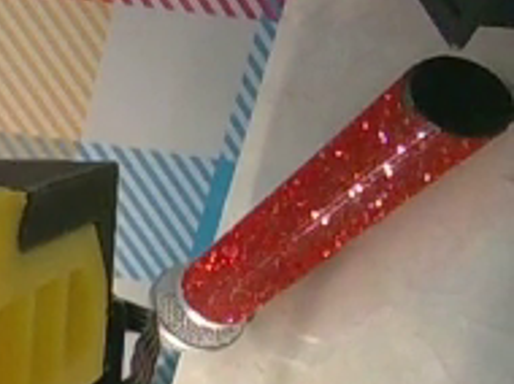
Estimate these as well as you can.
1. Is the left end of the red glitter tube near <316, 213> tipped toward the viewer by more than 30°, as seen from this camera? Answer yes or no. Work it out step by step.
Ends: left <167, 335>; right <491, 72>
Axis, right to left (right, down, forward): [-0.45, 0.48, 0.76]
Result: no
